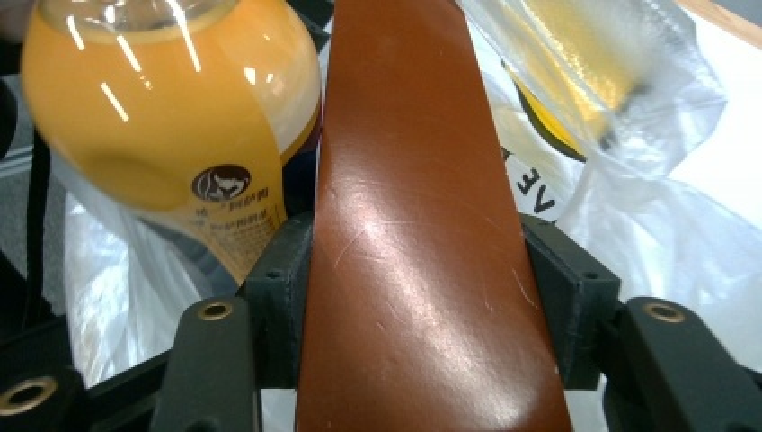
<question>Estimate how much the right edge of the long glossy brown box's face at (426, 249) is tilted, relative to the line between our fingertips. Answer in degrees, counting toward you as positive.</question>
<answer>-3</answer>
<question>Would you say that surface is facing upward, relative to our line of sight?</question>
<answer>yes</answer>
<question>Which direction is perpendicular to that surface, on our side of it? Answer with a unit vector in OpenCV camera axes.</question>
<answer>(0.06, -0.53, -0.85)</answer>
